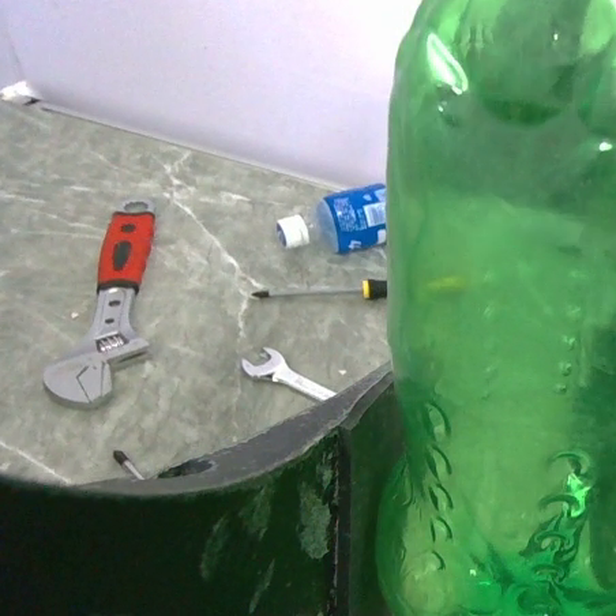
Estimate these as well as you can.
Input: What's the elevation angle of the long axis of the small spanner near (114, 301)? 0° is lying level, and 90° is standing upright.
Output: 1°.
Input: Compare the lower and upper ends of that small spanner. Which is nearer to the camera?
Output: Lower.
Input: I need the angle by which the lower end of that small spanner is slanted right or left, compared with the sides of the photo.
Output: Left by 15°.
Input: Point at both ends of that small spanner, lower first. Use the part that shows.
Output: (84, 408) and (141, 198)
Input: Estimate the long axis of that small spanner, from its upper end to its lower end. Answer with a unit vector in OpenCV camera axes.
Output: [0.02, 0.72, -0.70]
